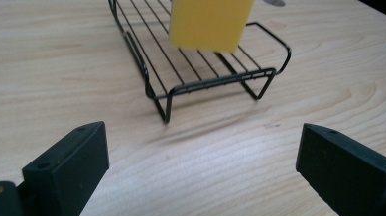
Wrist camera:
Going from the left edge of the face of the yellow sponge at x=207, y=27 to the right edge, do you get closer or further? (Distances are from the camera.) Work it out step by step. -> Normal (right, down, forward): [0.08, 0.73, -0.68]
Result: further
